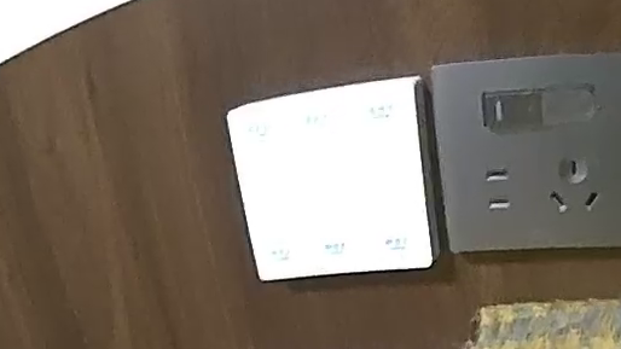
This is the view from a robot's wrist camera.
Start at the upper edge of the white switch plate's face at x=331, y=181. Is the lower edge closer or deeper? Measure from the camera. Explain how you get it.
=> Normal (right, down, forward): x=-0.39, y=0.27, z=-0.88
Result: Deeper.
